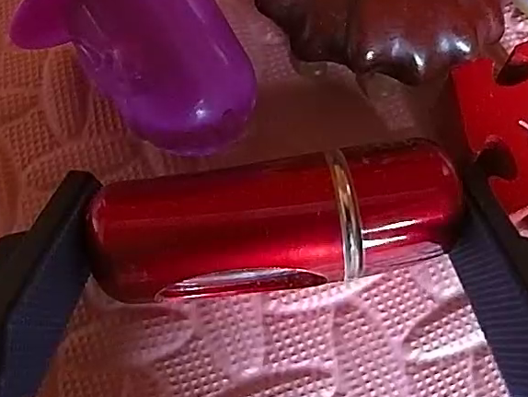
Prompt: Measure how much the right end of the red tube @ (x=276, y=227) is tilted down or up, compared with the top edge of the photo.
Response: 9° up

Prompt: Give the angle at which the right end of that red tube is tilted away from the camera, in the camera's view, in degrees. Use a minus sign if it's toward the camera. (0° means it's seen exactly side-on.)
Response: 3

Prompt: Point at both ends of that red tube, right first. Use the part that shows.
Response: (x=461, y=191) and (x=89, y=247)

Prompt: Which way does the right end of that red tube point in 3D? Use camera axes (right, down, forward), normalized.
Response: [0.99, -0.15, 0.03]

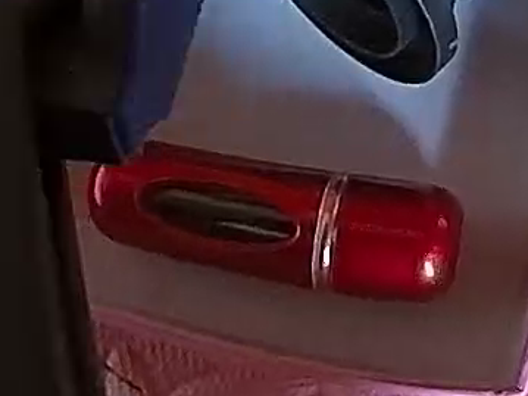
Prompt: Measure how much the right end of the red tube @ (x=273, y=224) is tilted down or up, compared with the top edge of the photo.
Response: 12° down

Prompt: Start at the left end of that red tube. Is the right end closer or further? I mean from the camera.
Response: Closer

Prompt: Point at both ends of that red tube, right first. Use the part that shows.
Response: (x=458, y=255) and (x=92, y=174)

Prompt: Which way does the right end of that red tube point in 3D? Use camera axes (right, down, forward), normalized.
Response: [0.95, 0.21, -0.24]

